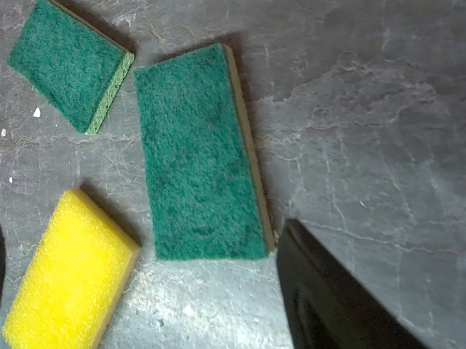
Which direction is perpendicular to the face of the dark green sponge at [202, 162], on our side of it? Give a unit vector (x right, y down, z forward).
(-0.34, 0.06, -0.94)
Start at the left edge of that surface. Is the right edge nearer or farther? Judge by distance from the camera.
nearer
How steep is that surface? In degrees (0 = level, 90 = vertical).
3°
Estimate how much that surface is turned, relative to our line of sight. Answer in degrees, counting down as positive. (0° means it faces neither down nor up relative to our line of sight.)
2
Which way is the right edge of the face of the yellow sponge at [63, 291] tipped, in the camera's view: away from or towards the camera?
towards
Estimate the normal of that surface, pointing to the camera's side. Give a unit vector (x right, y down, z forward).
(-0.28, 0.06, -0.96)
